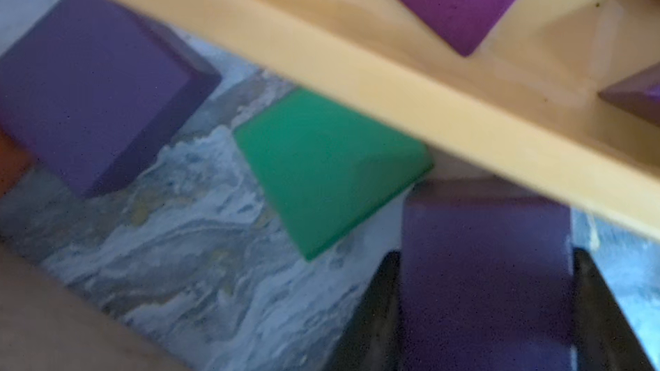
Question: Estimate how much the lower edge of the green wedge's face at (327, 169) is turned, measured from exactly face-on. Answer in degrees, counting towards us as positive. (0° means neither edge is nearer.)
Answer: -7

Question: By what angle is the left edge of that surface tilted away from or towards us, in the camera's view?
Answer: 11° away

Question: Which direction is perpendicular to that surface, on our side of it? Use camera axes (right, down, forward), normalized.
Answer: [-0.18, 0.15, -0.97]

